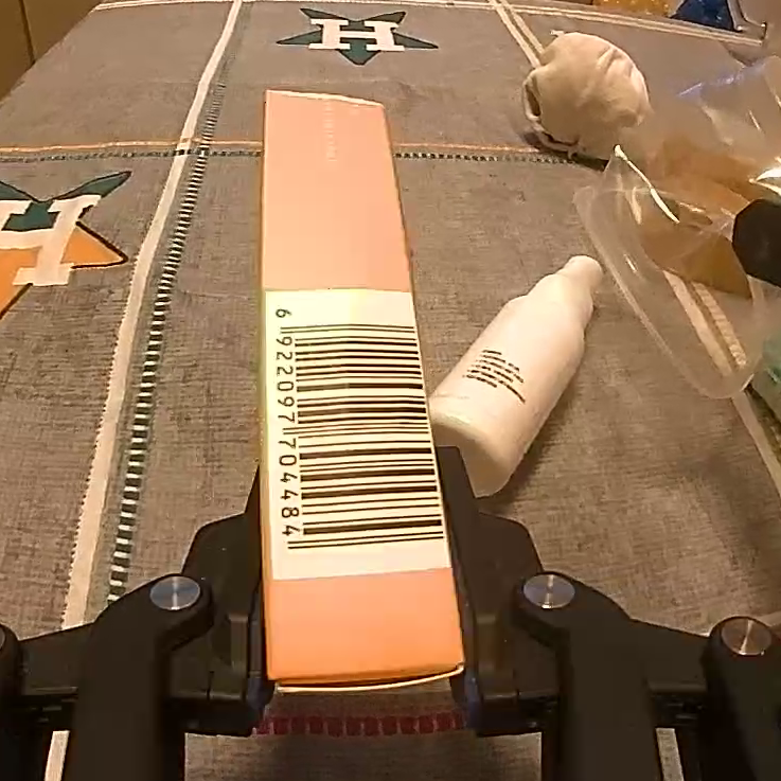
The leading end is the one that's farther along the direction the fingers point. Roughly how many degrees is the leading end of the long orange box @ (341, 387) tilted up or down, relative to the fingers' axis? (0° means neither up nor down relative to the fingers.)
41 degrees up
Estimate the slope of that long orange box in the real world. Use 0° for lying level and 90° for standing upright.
14 degrees
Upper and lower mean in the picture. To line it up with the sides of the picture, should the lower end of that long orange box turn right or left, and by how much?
Turn it 3 degrees left
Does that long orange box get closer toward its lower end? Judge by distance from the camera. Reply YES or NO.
YES
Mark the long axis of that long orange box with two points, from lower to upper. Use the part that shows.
(357, 686) and (329, 86)
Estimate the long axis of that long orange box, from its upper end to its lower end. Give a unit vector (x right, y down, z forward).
[0.08, 0.90, -0.42]
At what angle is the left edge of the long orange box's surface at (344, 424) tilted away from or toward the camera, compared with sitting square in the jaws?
5 degrees toward
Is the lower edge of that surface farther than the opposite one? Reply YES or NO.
NO
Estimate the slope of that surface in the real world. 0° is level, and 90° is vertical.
14 degrees
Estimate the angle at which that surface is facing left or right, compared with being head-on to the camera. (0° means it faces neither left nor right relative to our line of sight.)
5 degrees right
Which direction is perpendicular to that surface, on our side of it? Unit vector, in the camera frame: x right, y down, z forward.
[0.14, -0.43, -0.89]
